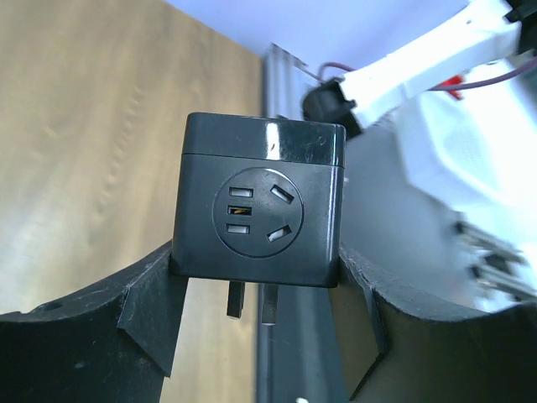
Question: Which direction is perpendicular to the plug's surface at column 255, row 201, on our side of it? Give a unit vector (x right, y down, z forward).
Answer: x=0.01, y=-0.11, z=-0.99

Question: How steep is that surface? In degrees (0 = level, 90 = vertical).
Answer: 42°

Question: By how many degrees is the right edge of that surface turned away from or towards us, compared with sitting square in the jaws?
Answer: 1° away

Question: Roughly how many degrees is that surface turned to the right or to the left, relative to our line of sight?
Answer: 2° left

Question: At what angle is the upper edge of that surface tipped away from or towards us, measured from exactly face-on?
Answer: 6° away

